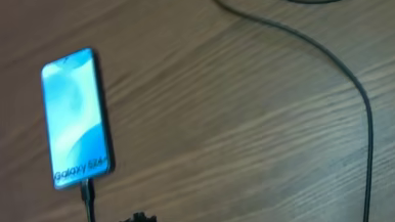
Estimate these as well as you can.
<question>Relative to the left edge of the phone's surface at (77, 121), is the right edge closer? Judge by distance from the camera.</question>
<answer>yes</answer>
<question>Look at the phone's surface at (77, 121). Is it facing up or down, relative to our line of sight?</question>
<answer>up</answer>
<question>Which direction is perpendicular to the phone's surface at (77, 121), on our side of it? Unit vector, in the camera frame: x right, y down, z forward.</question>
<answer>x=-0.51, y=-0.20, z=-0.84</answer>
